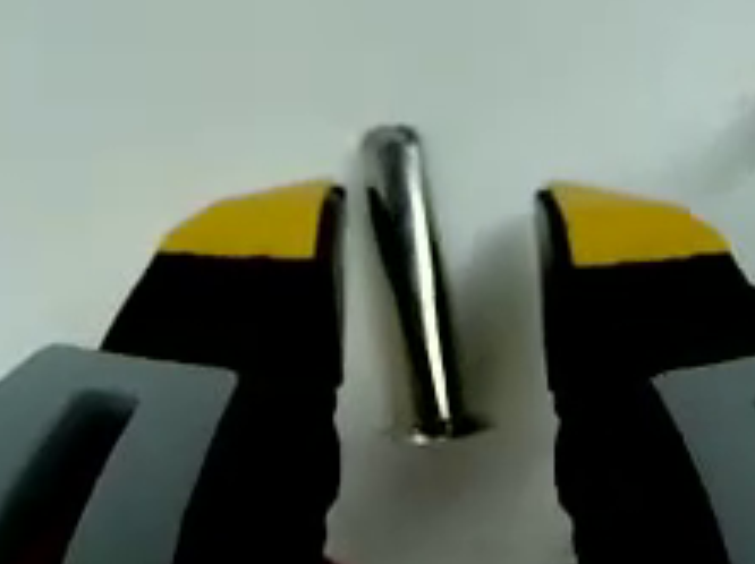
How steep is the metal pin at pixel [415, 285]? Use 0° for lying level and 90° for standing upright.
0 degrees
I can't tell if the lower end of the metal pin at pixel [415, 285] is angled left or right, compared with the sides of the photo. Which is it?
right
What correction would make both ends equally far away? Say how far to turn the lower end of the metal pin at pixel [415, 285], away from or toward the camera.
turn it away from the camera by 7 degrees
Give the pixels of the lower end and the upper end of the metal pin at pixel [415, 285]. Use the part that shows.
[444, 440] and [389, 126]
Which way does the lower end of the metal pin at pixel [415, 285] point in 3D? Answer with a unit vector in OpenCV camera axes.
[0.13, 0.98, -0.13]
